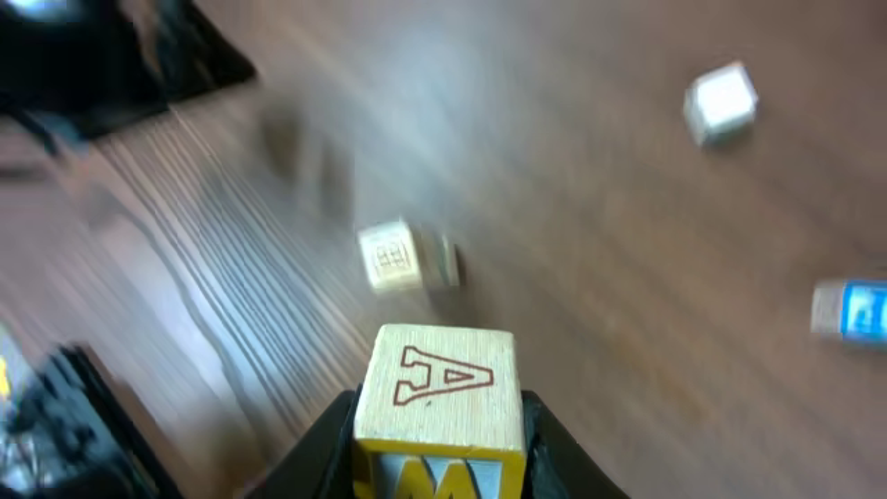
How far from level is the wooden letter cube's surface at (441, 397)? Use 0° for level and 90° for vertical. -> 51°
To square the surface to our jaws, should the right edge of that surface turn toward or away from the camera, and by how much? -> 0°
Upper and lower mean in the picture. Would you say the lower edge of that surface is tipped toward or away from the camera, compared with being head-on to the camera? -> Toward
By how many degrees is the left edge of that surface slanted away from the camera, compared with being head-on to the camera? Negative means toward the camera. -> 0
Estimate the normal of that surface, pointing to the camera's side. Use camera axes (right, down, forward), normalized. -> (0.01, -0.83, -0.56)
